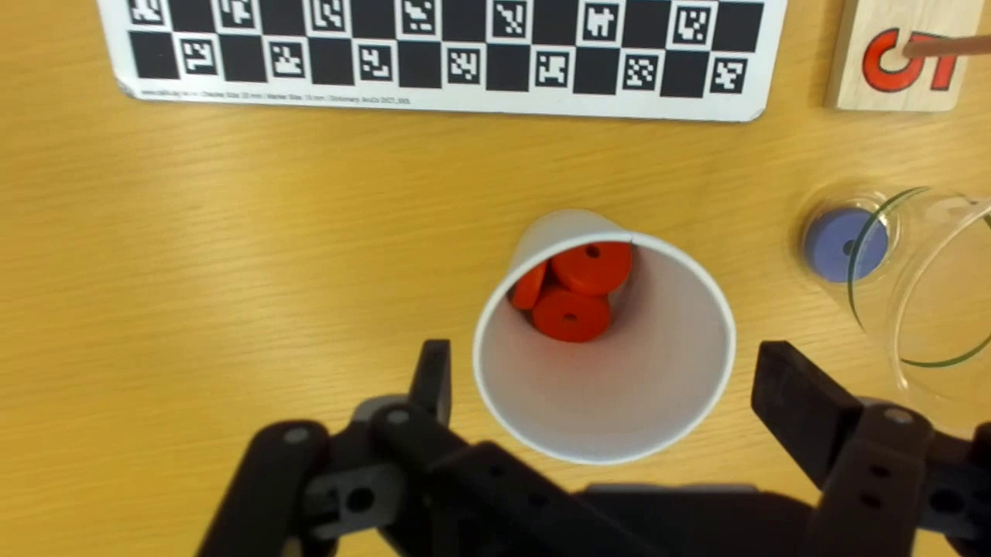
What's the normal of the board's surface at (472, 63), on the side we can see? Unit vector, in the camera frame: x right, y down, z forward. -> [-0.01, 0.39, -0.92]
